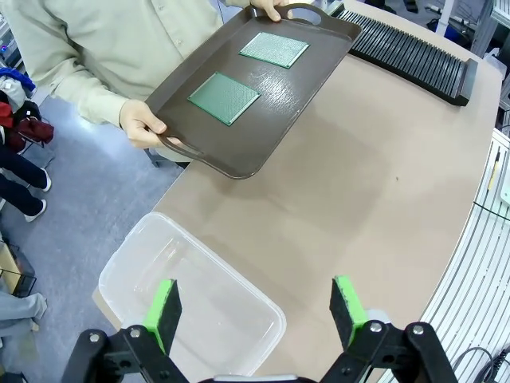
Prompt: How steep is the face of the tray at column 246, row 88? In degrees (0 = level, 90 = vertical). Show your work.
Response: Normal (right, down, forward): x=-0.23, y=-0.40, z=-0.89
Up: x=-0.17, y=-0.36, z=-0.92
Result: 4 degrees

